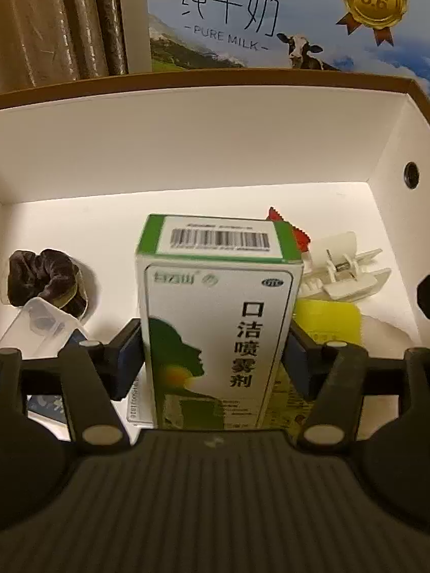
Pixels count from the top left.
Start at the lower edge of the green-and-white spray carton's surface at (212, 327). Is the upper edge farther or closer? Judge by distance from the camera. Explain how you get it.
Normal (right, down, forward): (-0.04, 0.51, -0.86)
Result: closer

